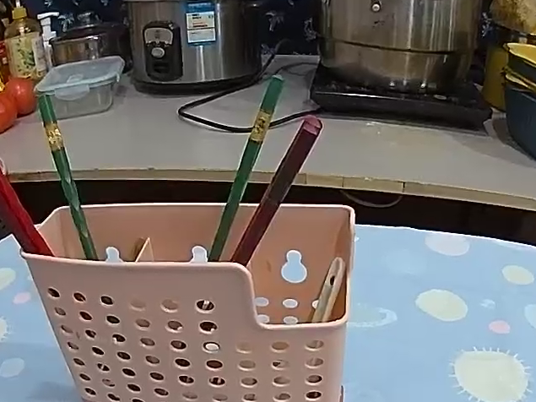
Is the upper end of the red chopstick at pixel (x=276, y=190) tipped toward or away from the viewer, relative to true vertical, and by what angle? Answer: 7 degrees toward the viewer
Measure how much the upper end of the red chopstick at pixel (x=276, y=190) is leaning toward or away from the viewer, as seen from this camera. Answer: 29 degrees toward the viewer
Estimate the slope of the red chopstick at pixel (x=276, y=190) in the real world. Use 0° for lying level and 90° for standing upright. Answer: 63 degrees
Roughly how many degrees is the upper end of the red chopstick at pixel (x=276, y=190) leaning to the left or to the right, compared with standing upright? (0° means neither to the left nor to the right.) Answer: 26 degrees to the right
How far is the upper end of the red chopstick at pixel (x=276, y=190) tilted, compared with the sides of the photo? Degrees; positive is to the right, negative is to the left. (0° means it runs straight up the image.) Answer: 28
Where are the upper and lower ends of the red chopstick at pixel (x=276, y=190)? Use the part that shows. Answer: (x=316, y=117) and (x=237, y=265)
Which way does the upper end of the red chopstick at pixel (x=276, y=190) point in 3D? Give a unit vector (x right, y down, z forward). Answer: (0.41, -0.77, -0.50)
